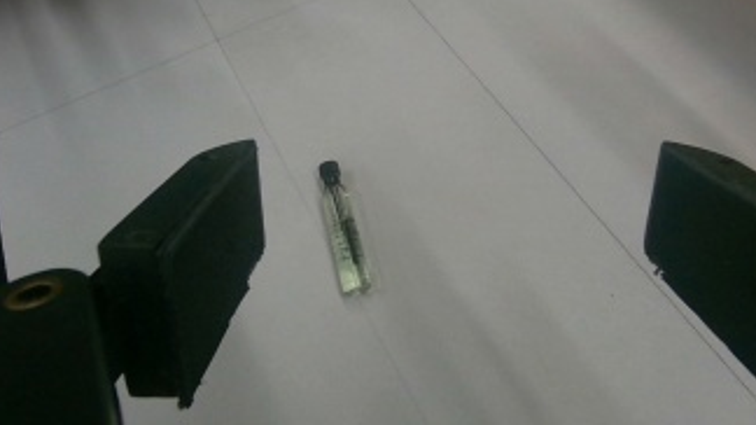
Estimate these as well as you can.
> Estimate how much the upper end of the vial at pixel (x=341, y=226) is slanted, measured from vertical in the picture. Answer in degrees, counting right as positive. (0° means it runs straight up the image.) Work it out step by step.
Ends: upper (x=326, y=161); lower (x=357, y=293)
Result: -13
